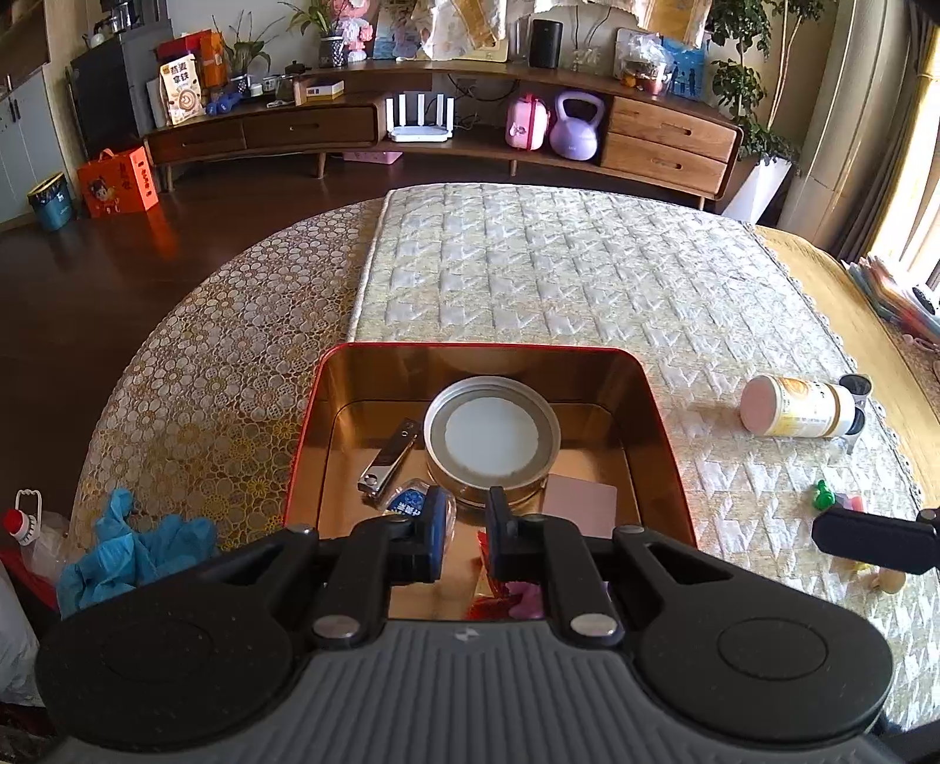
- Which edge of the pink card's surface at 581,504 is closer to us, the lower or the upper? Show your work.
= Normal (right, down, forward): [0.04, -0.64, -0.77]
Result: The lower edge
